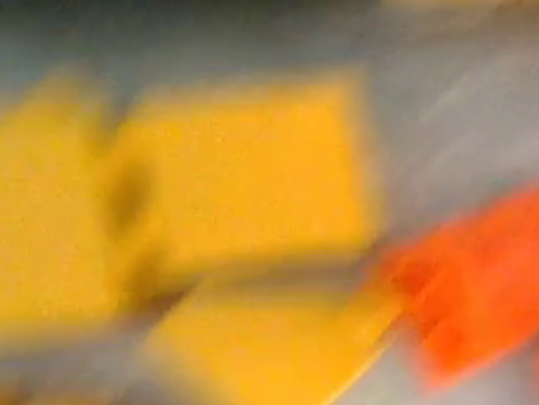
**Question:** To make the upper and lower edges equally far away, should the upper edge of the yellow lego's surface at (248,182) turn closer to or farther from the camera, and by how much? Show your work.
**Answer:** Normal (right, down, forward): x=-0.13, y=-0.11, z=-0.99
Result: Turn it 8° closer to the camera.

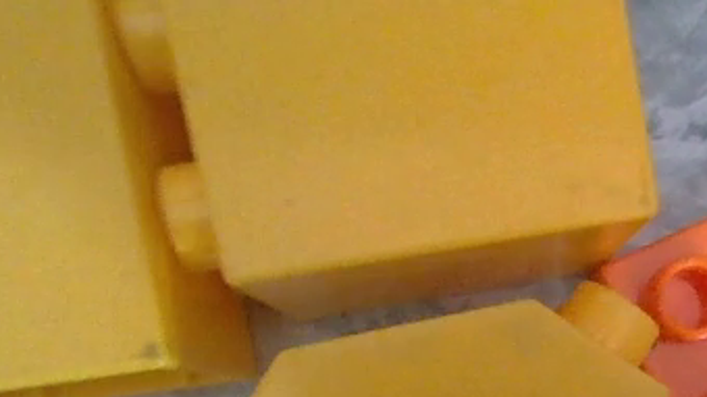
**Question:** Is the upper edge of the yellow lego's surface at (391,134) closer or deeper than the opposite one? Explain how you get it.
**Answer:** Normal (right, down, forward): x=-0.12, y=-0.22, z=-0.97
Result: Deeper.

